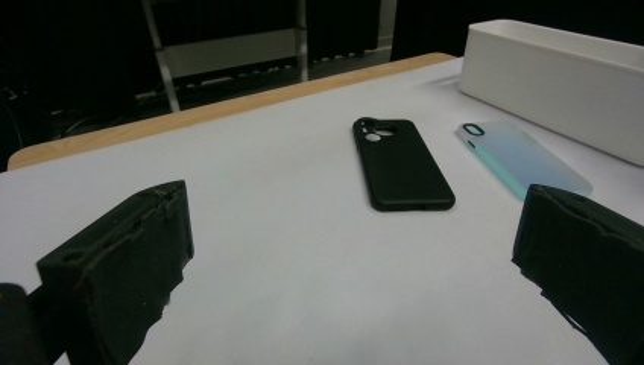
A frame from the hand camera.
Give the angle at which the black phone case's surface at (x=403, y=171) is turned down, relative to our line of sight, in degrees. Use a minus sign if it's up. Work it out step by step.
Normal (right, down, forward): [0.02, -0.79, -0.61]
Result: -55
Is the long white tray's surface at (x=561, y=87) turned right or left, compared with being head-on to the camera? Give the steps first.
Normal (right, down, forward): [-0.85, 0.35, -0.38]
Result: Left
